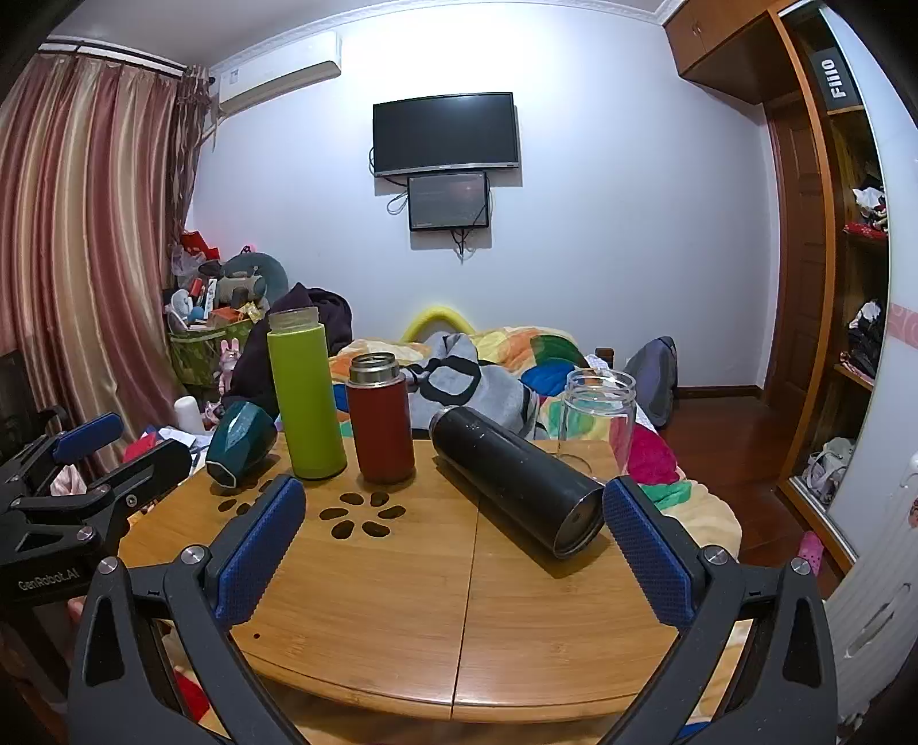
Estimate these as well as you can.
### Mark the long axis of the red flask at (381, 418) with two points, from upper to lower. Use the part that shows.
(372, 353) and (391, 483)

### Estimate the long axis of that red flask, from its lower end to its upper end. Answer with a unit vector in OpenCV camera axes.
[-0.07, -0.97, -0.25]

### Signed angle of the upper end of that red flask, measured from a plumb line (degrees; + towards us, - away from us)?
-2

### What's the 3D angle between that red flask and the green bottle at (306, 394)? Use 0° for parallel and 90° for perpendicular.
1°.

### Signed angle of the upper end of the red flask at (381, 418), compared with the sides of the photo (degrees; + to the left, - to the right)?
8

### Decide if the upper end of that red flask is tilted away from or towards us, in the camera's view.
Towards.

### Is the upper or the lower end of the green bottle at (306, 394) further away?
Lower.

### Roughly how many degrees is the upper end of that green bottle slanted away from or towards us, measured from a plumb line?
Away by 2°.

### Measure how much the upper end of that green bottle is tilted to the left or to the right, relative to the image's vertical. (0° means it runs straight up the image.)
Left by 11°.

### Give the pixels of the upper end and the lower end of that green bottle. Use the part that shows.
(293, 310) and (324, 478)

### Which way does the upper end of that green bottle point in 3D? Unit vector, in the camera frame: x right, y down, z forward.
[-0.06, -0.96, -0.26]

